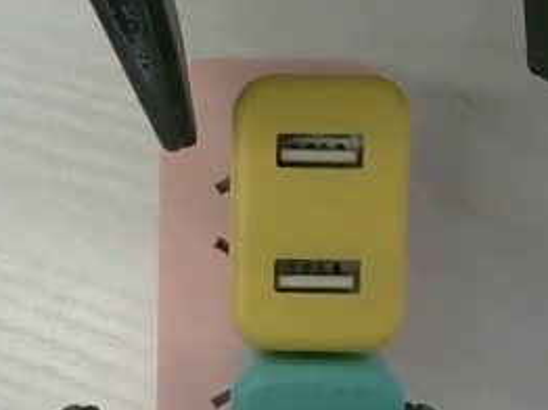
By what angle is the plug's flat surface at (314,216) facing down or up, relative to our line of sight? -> 0 degrees.
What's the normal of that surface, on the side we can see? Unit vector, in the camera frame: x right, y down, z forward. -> (-0.01, -0.01, -1.00)
